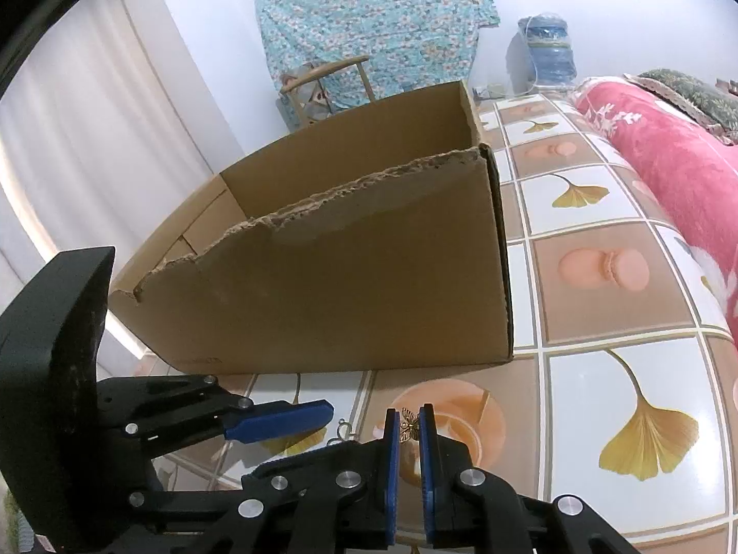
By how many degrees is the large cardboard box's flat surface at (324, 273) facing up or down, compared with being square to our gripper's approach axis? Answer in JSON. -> {"direction": "down", "degrees": 40}
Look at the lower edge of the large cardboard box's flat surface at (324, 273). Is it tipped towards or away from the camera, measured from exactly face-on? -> Away
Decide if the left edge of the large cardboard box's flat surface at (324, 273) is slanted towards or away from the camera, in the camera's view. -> Away
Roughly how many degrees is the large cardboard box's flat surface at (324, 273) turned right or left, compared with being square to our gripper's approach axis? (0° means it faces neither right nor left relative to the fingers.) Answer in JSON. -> {"direction": "left", "degrees": 8}
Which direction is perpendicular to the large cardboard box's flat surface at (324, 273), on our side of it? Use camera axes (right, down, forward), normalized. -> (-0.19, 0.68, -0.71)
